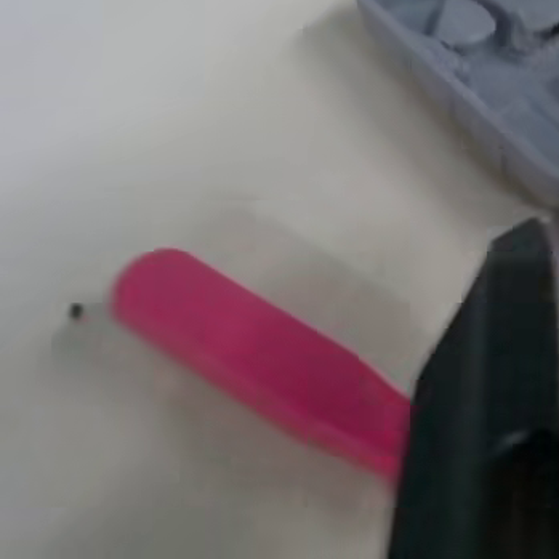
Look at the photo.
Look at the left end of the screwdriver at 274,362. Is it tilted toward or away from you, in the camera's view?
Away from me.

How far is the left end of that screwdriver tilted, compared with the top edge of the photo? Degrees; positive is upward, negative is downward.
33

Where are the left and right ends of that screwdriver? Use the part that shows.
128,266 and 412,451

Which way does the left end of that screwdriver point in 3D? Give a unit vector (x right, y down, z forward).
(-0.74, -0.48, 0.47)

